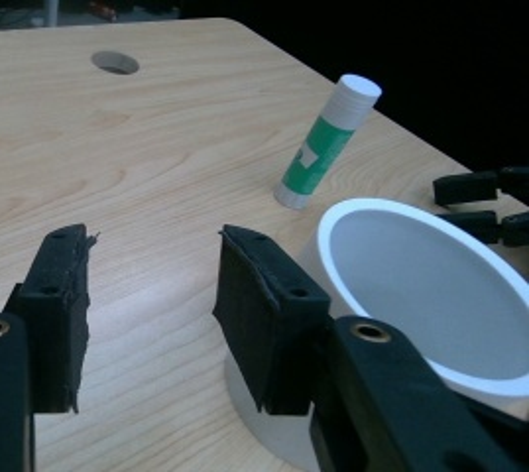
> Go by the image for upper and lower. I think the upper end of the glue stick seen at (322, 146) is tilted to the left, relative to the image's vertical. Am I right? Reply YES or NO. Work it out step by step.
Ends: upper (365, 79); lower (284, 205)
Result: NO
